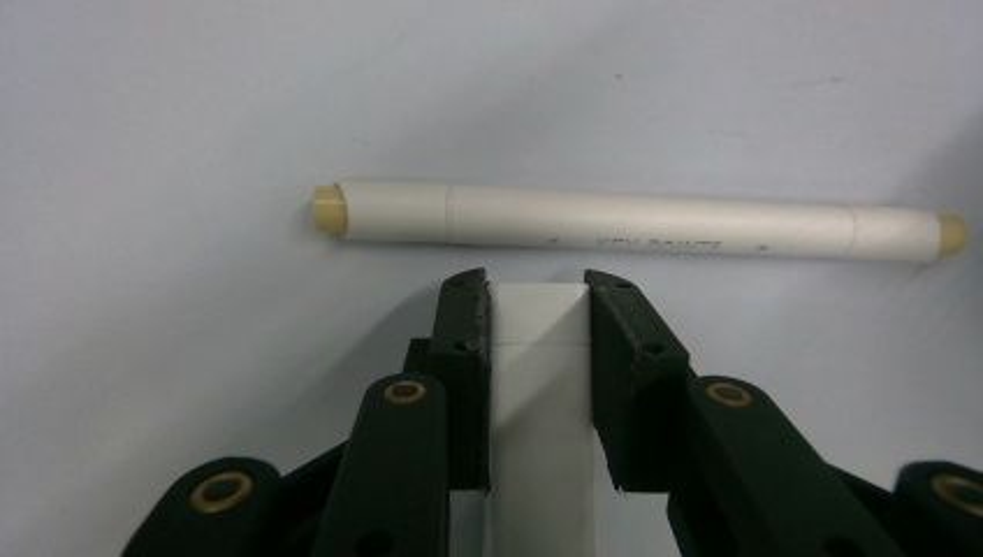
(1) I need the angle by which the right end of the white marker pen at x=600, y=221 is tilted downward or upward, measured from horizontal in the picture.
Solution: down by 3 degrees
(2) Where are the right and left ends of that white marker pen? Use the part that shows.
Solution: x=967, y=240 and x=314, y=207
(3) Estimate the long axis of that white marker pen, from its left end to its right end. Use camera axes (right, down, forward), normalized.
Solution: (1.00, 0.04, 0.05)
